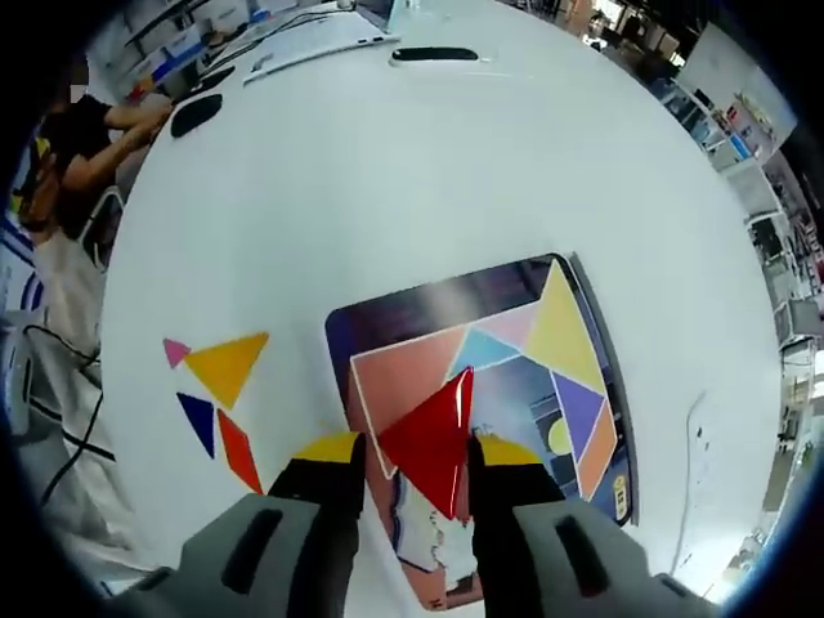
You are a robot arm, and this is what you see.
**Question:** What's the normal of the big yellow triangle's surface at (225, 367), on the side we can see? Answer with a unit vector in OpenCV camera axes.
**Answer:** x=0.00, y=-0.27, z=-0.96

